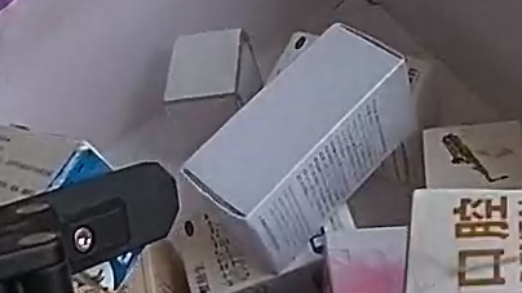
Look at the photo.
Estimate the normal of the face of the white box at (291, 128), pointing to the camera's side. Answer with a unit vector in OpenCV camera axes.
x=-0.27, y=-0.57, z=-0.78
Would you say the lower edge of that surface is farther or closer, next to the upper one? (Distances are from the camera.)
closer
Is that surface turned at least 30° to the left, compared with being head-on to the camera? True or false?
false
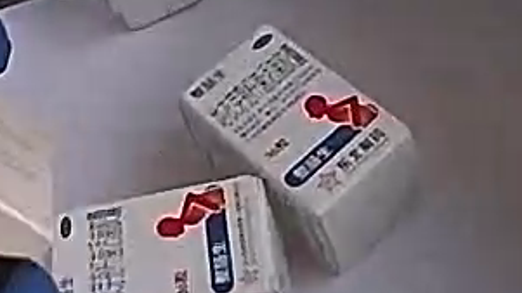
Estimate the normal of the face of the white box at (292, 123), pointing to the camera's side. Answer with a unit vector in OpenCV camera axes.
x=-0.22, y=-0.56, z=-0.80
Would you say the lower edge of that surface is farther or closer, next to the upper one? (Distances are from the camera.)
closer
